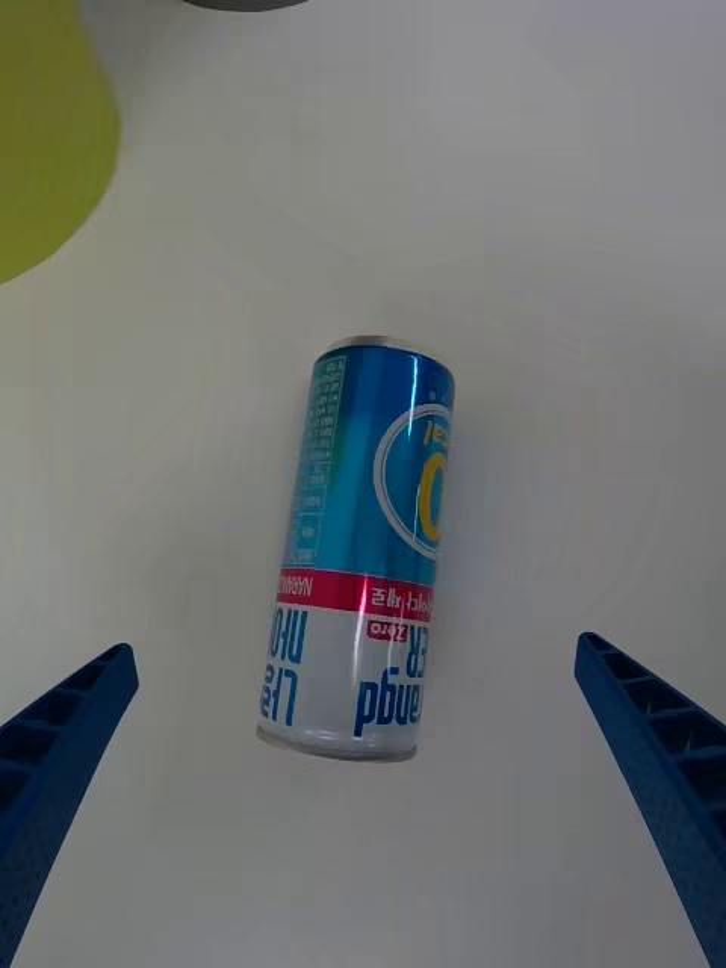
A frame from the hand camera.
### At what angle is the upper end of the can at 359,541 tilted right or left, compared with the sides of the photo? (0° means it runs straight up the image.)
Right by 5°.

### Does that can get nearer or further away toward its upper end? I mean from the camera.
Further away.

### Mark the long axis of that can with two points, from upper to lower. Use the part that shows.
376,336 and 342,758

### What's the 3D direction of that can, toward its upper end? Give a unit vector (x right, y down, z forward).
x=0.08, y=-0.97, z=0.23

